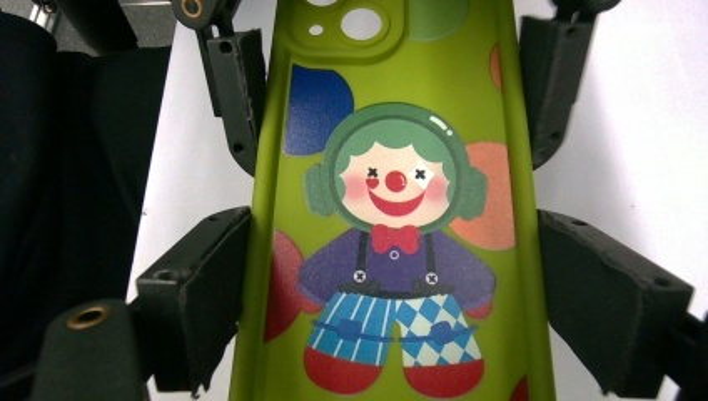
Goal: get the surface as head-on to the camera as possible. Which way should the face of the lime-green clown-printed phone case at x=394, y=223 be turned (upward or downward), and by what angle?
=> Turn it 9° down.
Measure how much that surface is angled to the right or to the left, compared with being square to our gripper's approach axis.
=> 3° left.
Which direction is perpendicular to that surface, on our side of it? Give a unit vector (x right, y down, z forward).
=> [-0.04, -0.21, -0.98]
